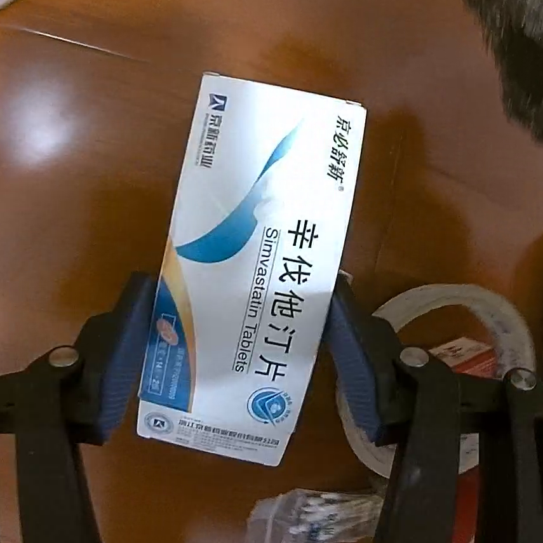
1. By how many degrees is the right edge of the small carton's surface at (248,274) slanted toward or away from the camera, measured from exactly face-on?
3 deg toward
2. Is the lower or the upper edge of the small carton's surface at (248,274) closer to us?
Upper
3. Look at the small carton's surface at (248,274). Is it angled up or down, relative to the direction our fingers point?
Up
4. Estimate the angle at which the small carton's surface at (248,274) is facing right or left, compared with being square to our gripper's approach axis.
7 deg left
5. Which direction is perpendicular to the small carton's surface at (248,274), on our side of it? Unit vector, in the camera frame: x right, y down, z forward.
x=0.01, y=0.17, z=-0.98
